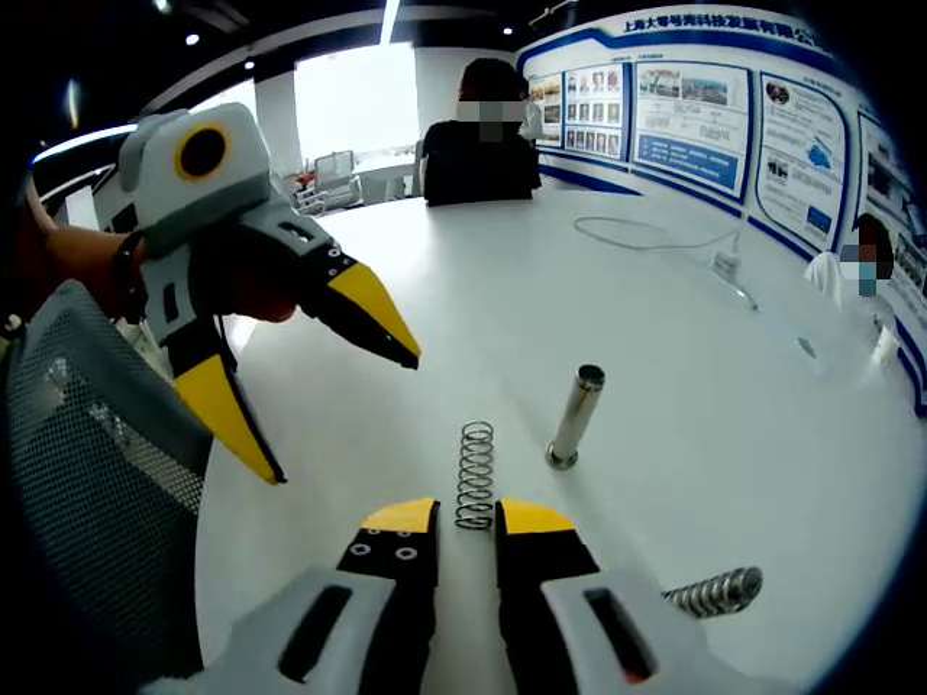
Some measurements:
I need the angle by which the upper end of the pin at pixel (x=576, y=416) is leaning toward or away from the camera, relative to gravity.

1 deg toward the camera

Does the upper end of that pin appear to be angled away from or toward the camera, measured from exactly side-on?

toward the camera

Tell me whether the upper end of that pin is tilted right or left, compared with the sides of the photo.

right

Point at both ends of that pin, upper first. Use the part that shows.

(x=594, y=365) and (x=556, y=467)

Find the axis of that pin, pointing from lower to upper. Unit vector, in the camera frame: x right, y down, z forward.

(-0.05, -0.77, -0.64)

